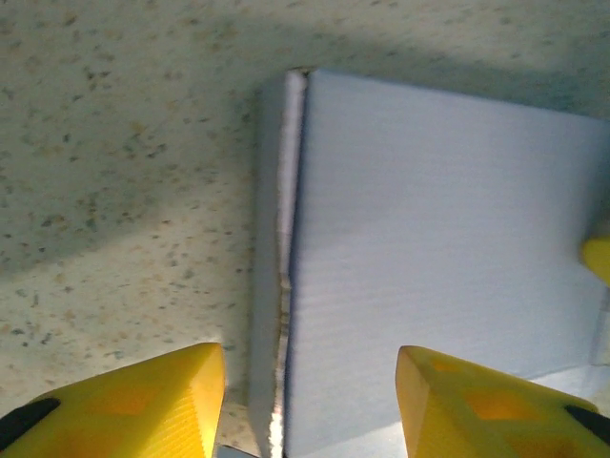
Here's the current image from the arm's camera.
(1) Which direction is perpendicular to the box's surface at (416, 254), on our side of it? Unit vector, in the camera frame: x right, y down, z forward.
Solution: [0.42, 0.18, -0.89]
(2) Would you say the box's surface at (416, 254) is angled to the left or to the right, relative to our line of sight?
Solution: To the right
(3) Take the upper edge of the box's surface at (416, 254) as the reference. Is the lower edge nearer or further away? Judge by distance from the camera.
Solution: Further away
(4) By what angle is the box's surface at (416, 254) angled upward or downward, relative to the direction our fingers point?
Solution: Upward by 16°
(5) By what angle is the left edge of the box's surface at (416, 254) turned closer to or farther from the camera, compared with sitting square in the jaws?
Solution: Closer to the camera by 26°
